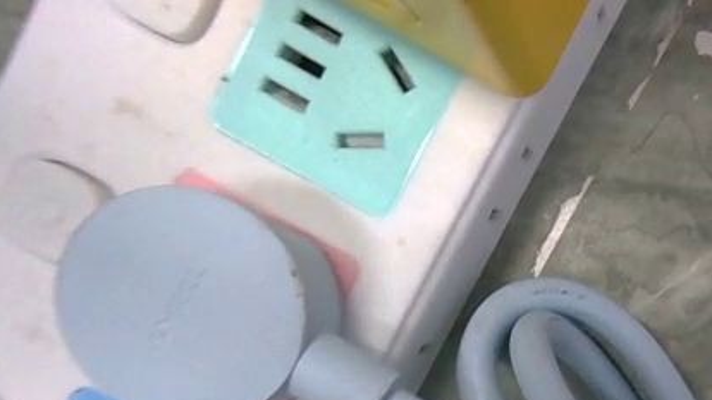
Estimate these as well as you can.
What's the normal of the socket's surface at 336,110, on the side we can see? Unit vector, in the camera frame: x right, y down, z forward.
x=-0.35, y=-0.14, z=-0.93
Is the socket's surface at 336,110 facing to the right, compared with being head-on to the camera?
No.
